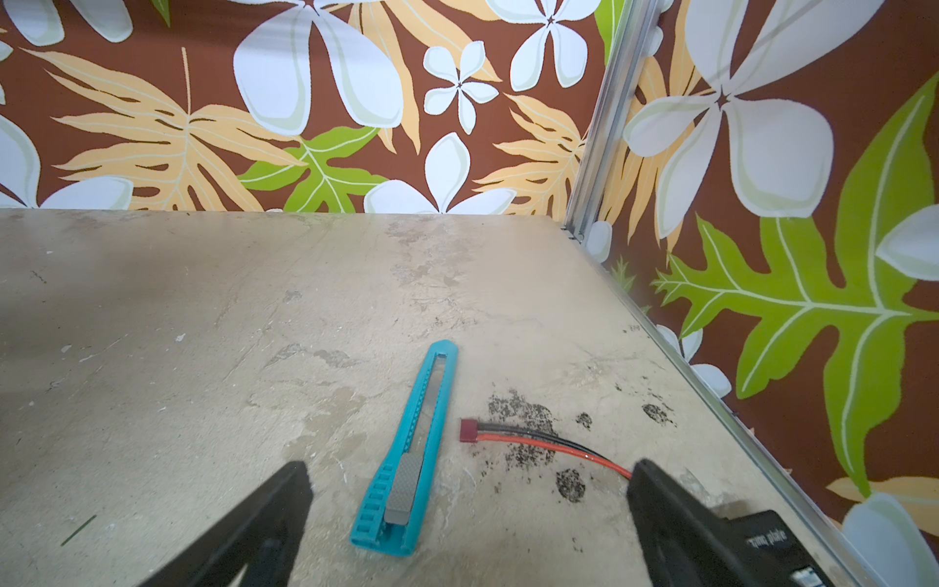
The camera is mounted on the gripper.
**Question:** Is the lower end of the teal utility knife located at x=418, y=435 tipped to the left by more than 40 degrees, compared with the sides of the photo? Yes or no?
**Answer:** No.

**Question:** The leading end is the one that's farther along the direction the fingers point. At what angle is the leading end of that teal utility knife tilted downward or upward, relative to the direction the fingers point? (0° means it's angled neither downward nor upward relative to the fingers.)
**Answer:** Up by 5 degrees.

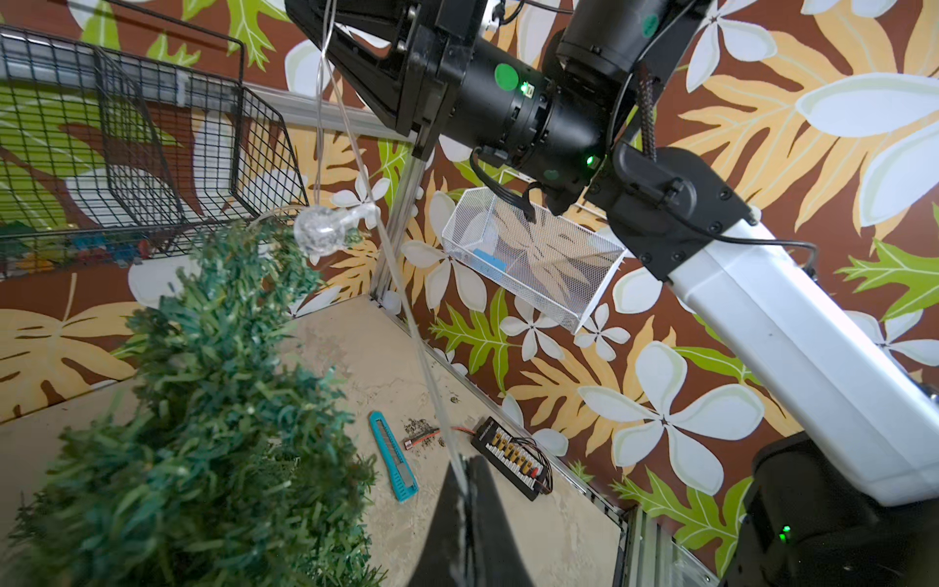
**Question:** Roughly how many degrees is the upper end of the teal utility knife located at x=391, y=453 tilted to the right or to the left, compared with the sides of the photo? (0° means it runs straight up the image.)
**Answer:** Left by 24 degrees.

